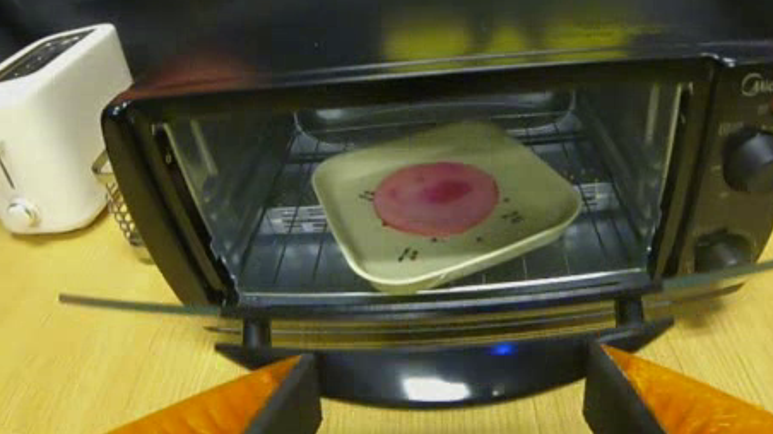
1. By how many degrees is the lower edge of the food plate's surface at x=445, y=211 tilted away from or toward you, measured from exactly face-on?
43° toward
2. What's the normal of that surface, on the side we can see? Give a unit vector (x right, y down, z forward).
(-0.15, -0.67, -0.72)
